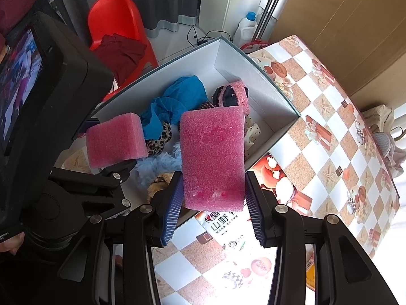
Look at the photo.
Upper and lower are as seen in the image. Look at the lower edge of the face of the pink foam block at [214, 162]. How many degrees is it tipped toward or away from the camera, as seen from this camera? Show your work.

Normal (right, down, forward): (-0.26, 0.03, -0.96)
Result: away from the camera by 5°

